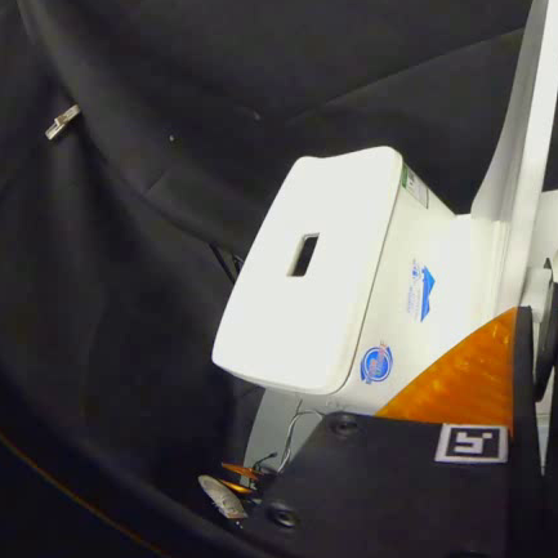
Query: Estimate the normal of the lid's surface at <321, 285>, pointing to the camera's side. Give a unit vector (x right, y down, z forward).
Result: (-0.59, -0.51, -0.63)
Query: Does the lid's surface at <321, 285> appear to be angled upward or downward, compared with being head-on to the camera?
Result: upward
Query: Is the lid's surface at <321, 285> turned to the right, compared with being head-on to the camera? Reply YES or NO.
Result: NO
